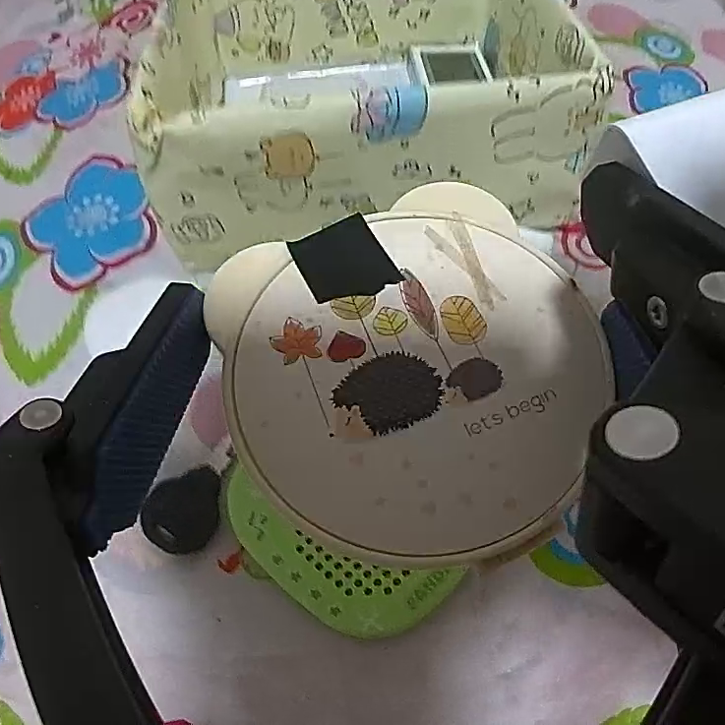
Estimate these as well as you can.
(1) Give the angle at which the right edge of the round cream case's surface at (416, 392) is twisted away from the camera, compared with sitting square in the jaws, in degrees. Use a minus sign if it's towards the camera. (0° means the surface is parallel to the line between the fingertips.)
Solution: 1
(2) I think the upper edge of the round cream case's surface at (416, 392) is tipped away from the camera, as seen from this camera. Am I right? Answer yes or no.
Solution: Yes.
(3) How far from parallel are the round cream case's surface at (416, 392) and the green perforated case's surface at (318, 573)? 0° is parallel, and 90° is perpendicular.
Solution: 6 deg.
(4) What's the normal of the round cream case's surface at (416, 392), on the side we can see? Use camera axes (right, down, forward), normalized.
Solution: [-0.02, -0.36, -0.93]
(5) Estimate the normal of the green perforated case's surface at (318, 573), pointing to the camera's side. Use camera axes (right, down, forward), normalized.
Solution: [-0.05, -0.45, -0.89]
